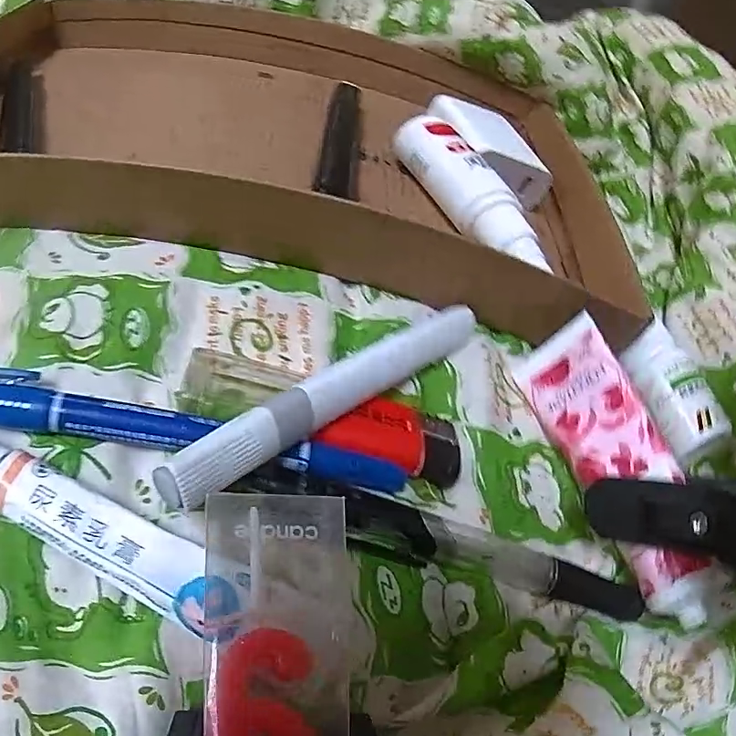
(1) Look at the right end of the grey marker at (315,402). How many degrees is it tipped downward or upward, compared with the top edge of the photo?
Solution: 30 deg up.
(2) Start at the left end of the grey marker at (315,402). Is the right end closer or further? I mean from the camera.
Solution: Further.
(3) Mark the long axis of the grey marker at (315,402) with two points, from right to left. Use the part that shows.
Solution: (474,315) and (159,499)
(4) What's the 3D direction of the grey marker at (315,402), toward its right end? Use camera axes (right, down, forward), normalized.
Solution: (0.61, -0.35, 0.71)
